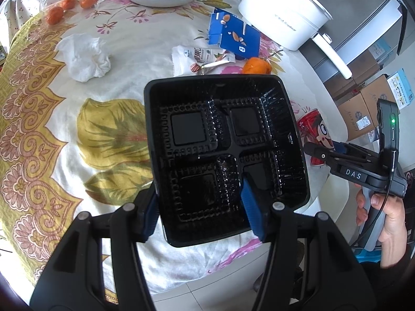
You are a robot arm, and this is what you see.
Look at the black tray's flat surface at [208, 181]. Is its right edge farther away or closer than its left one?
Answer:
Farther away.
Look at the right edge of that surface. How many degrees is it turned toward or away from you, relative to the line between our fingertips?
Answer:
9 deg away from me.
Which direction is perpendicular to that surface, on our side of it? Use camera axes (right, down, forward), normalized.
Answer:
x=0.19, y=-0.08, z=-0.98
